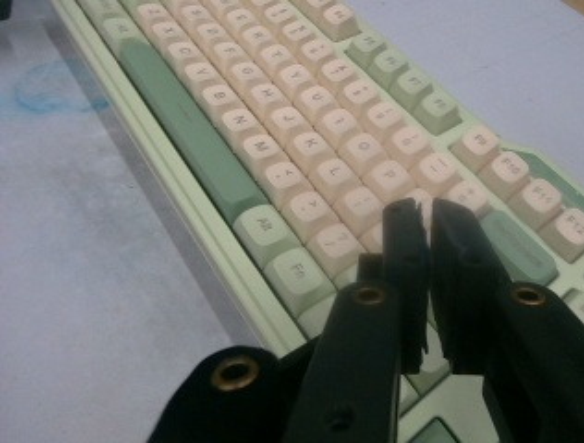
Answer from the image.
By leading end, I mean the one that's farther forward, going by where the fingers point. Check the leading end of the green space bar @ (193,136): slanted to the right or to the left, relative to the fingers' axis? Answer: Left.
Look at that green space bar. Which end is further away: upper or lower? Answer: Upper.
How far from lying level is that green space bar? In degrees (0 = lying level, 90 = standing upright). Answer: 0 degrees.
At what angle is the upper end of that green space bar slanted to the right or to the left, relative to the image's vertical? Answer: Left by 34 degrees.
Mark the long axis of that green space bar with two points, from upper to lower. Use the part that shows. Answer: (129,42) and (246,214)
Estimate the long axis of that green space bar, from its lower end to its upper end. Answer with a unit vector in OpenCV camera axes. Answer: (-0.51, -0.71, 0.50)
